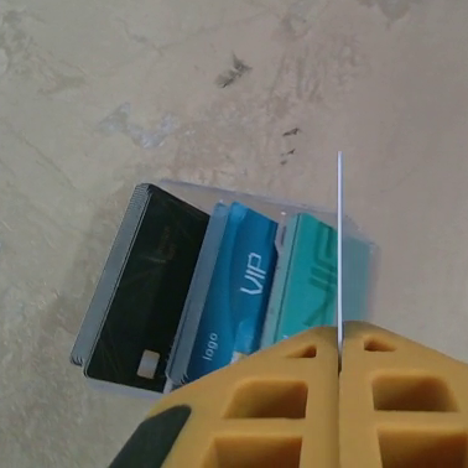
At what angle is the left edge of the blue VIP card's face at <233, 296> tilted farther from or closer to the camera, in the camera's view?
Closer to the camera by 34 degrees.
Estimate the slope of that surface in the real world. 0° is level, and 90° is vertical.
49 degrees.
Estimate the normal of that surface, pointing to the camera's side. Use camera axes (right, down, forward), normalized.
x=0.55, y=-0.17, z=-0.81
